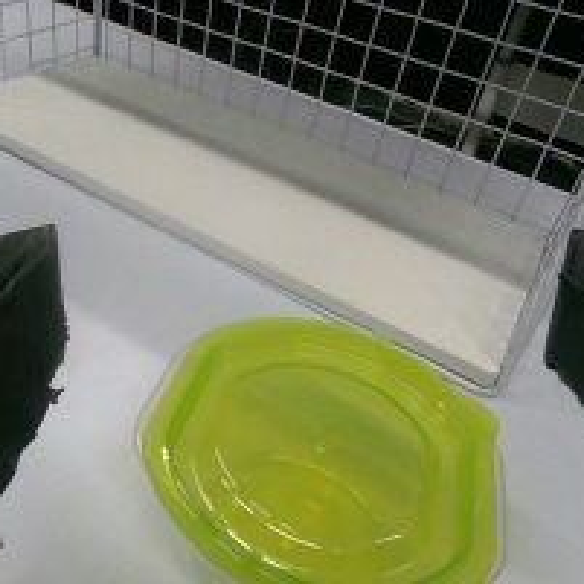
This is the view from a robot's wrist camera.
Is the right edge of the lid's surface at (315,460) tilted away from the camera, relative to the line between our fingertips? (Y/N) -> Y
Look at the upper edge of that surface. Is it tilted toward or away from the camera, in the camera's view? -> Away.
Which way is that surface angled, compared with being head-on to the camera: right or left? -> Right.
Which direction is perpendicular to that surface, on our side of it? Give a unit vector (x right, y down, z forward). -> x=0.20, y=-0.77, z=-0.60
